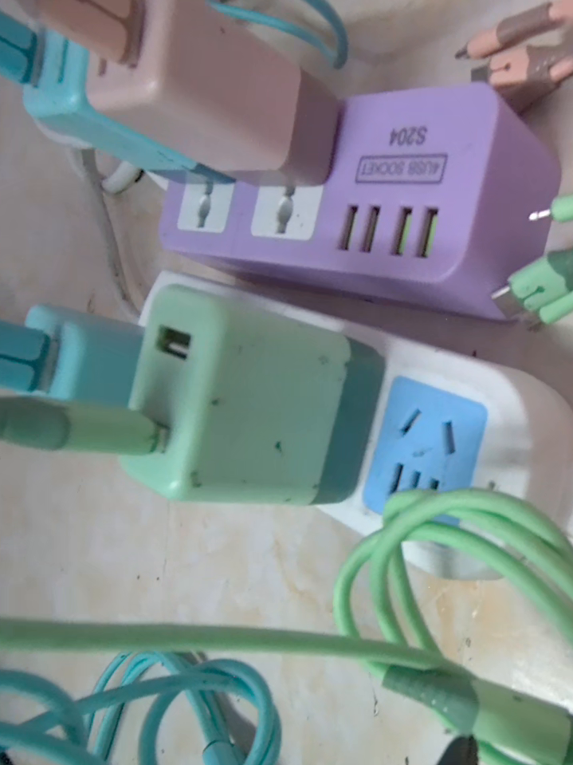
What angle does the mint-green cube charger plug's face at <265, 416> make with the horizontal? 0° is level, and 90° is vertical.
90 deg.
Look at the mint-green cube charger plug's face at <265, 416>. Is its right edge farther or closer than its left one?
Farther.
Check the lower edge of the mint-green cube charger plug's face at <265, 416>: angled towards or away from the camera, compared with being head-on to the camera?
Away.
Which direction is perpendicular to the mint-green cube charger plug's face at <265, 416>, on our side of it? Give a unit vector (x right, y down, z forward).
x=0.50, y=0.21, z=-0.84
